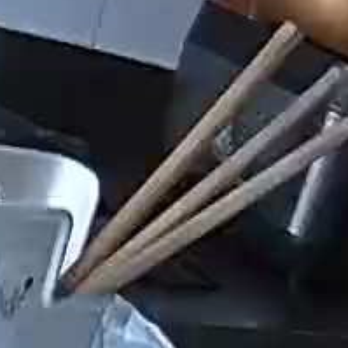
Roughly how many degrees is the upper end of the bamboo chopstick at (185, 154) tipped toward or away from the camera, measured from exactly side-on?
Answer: 12° toward
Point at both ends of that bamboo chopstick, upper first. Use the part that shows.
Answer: (295, 25) and (70, 282)
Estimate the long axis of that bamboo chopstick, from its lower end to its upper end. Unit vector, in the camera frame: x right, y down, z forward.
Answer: x=0.66, y=-0.71, z=-0.23
